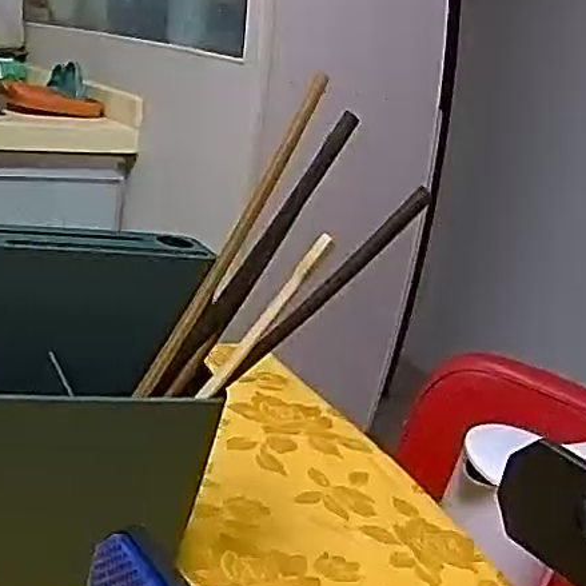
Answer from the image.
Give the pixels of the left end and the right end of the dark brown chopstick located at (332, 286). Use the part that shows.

(227, 378) and (430, 189)

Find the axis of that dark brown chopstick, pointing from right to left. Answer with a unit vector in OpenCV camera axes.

(-0.75, 0.64, 0.16)

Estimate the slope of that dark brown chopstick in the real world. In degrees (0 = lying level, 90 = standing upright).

54°.

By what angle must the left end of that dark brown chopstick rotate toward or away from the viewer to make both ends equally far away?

Turn it 7° toward the viewer.

